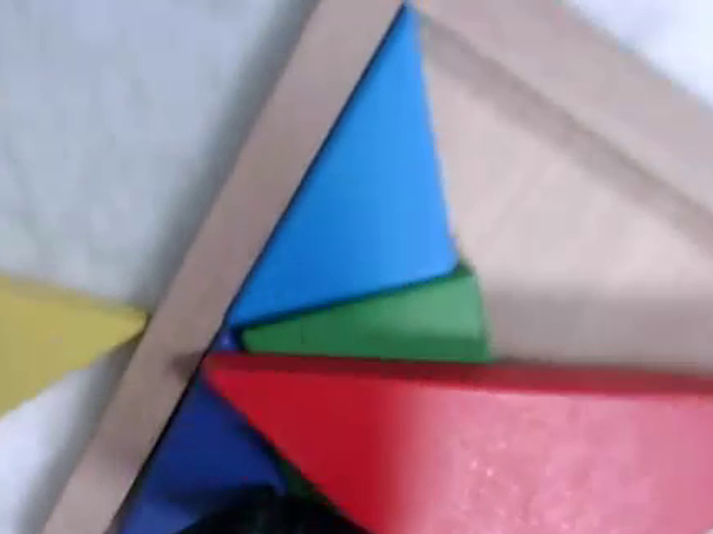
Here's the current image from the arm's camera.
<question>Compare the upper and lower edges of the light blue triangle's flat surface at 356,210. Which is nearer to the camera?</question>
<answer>upper</answer>
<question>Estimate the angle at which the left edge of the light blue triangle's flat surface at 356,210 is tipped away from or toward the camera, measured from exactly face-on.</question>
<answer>toward by 1°</answer>
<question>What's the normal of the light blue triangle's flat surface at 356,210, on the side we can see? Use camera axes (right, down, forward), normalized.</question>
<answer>x=0.01, y=0.21, z=-0.98</answer>
